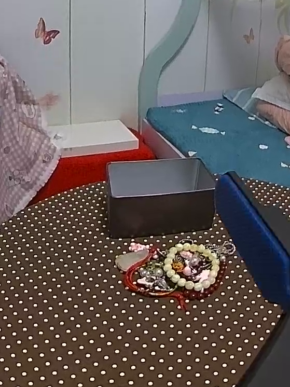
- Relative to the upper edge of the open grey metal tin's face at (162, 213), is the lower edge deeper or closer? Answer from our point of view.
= deeper
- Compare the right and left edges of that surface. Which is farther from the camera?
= the right edge
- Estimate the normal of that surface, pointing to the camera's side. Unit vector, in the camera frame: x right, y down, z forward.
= x=0.16, y=0.54, z=-0.82
